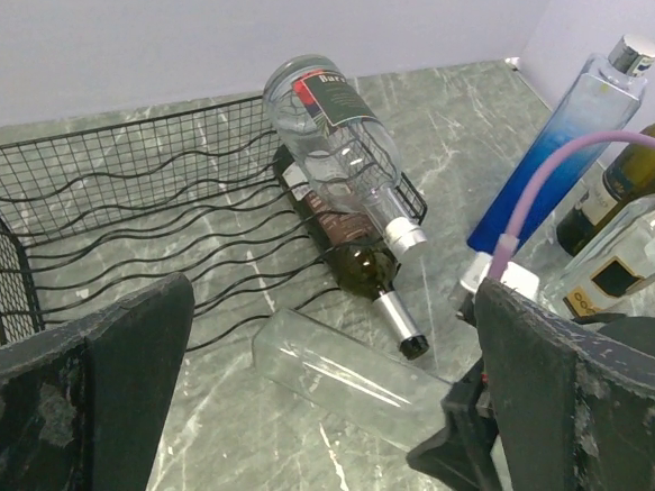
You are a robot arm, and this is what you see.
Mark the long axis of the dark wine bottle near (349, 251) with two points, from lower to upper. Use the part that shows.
(428, 349) and (271, 154)
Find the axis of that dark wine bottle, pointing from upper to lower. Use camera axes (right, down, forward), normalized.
(0.59, 0.75, -0.29)
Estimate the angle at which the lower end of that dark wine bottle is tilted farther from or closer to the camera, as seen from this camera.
16 degrees closer
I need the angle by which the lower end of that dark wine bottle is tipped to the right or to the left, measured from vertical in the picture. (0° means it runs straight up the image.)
39 degrees right
